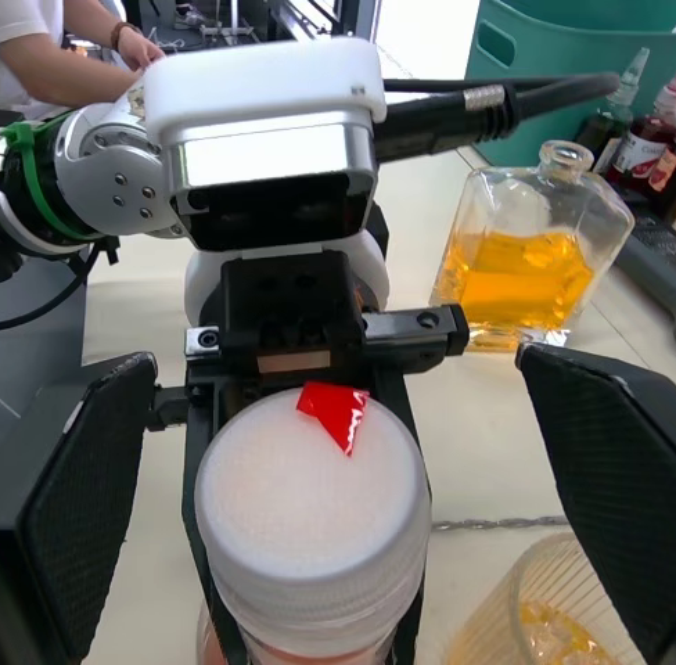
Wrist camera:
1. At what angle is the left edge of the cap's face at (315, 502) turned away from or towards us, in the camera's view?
0°
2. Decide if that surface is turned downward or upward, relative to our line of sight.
upward
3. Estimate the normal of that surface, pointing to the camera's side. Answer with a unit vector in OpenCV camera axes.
[0.03, -0.67, -0.74]
